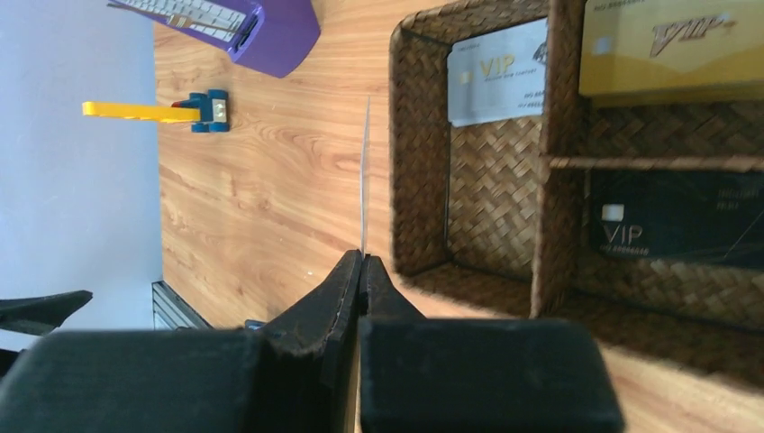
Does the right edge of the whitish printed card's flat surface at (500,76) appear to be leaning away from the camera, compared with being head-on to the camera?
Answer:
No
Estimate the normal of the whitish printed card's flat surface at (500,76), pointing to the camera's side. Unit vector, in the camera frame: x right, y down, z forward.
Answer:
[-0.68, 0.19, -0.70]
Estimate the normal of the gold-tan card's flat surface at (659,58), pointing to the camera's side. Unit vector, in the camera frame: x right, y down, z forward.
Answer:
[-0.67, 0.12, -0.74]
